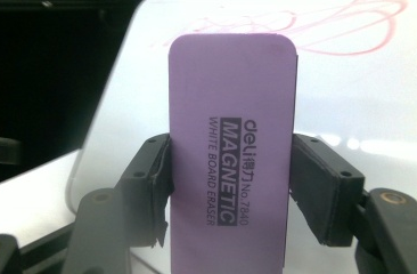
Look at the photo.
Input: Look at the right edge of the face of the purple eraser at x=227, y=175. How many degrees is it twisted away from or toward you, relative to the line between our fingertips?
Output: toward me by 4 degrees
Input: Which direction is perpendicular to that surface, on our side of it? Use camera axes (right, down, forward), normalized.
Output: (-0.05, 0.03, -1.00)
